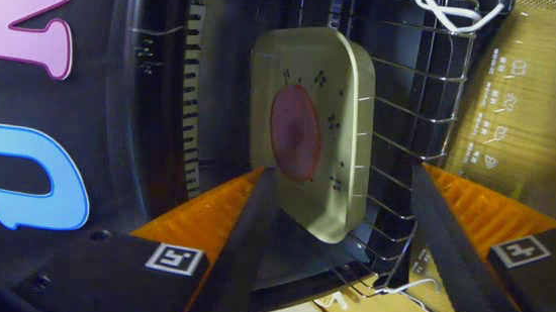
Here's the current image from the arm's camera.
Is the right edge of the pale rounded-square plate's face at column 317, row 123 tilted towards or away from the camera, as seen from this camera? towards
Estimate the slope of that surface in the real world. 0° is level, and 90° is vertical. 1 degree
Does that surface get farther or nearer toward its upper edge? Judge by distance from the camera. nearer
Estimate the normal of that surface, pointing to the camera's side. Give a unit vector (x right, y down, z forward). x=-0.89, y=0.16, z=-0.42
